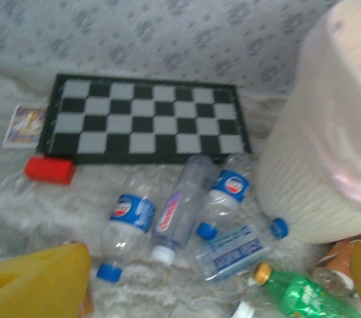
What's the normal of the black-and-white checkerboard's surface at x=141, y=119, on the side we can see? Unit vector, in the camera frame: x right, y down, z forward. (0.10, -0.52, -0.85)
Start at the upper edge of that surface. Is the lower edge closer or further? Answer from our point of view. Closer.
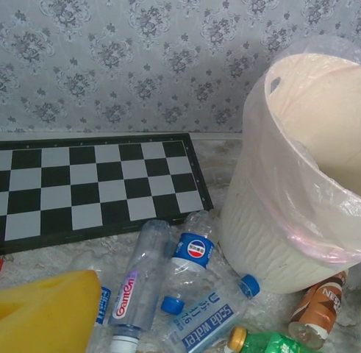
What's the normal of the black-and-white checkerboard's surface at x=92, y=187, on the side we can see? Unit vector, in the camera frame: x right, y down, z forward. (0.13, -0.59, -0.80)
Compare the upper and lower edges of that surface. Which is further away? Upper.
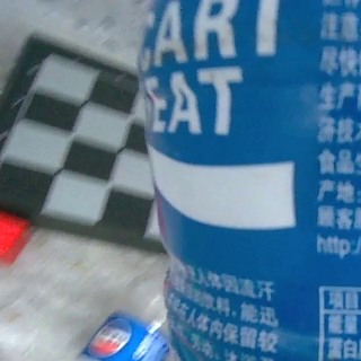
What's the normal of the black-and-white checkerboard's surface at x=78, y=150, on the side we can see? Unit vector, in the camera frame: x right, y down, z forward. (0.15, -0.53, -0.84)
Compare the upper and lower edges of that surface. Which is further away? Upper.
